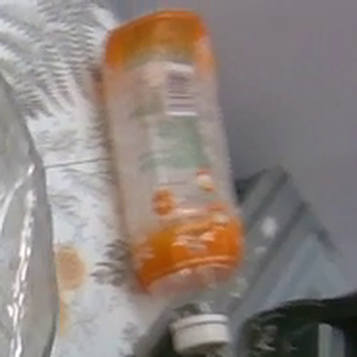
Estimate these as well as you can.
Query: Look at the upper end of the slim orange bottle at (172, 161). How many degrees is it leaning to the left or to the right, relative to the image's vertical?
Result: Left by 6°
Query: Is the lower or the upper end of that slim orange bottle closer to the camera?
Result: Lower
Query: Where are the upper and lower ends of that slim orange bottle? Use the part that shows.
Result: (156, 12) and (187, 297)
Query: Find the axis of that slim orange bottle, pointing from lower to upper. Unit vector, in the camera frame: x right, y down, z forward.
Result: (-0.15, -0.89, 0.44)
